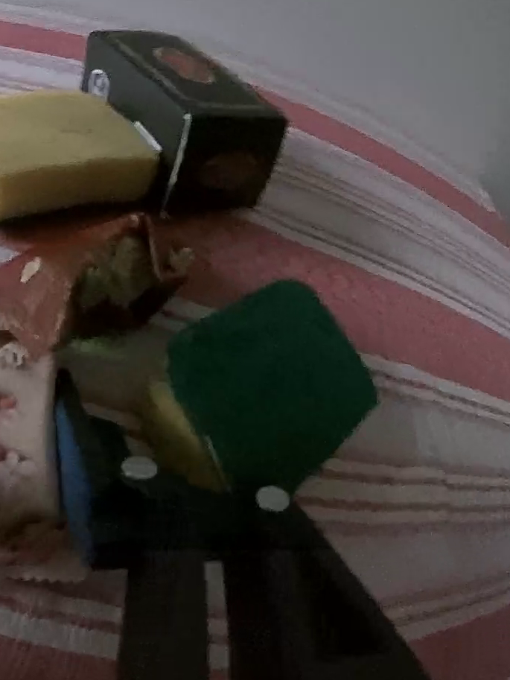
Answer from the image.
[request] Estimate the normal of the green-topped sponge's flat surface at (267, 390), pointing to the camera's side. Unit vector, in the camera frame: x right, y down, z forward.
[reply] (0.52, -0.46, -0.72)
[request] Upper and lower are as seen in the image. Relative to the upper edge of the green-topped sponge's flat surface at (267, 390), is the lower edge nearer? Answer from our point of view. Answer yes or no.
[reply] yes
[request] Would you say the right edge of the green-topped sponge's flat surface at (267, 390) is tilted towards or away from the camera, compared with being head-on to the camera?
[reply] away from the camera
